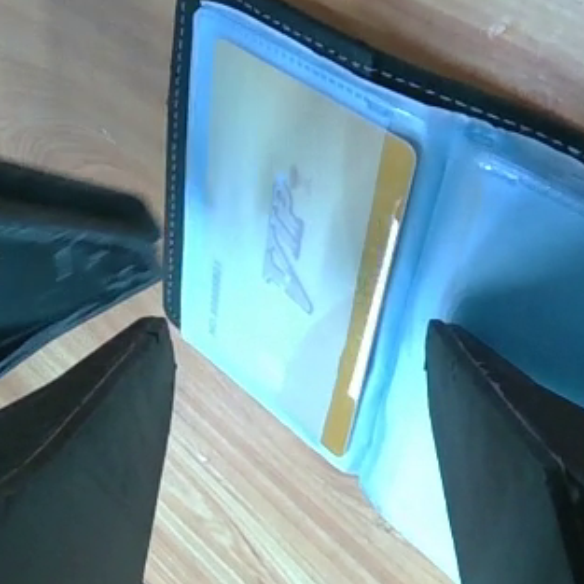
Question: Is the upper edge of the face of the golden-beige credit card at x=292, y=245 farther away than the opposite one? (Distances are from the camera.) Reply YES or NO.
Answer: NO

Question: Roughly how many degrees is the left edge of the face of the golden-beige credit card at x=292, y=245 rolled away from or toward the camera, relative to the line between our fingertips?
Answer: 42 degrees away from the camera

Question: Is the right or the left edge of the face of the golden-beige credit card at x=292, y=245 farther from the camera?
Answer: The left edge

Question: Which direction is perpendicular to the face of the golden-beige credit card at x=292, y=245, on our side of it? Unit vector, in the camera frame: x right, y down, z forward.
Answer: (-0.69, 0.38, -0.61)

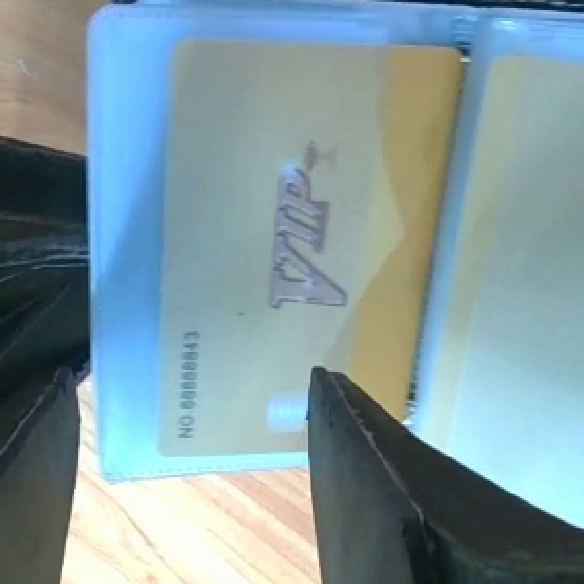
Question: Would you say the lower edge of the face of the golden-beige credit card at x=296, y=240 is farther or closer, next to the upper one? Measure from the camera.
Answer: Farther

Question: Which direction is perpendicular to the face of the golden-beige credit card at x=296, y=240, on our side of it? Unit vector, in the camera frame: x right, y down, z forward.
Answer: (0.25, 0.39, -0.89)

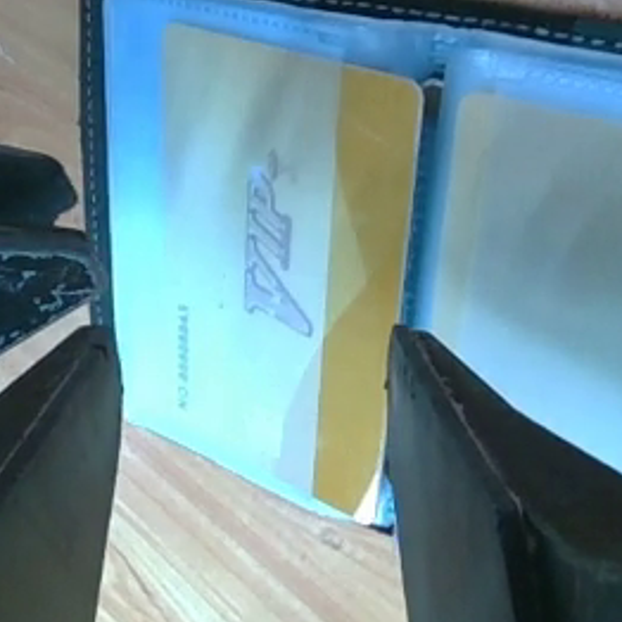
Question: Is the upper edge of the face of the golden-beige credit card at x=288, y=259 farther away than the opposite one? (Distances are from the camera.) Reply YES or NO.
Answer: NO

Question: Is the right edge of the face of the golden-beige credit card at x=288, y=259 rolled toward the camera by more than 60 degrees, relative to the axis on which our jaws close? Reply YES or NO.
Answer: NO

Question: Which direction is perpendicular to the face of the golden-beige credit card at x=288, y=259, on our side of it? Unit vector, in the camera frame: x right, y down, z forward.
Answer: (-0.56, 0.35, -0.75)

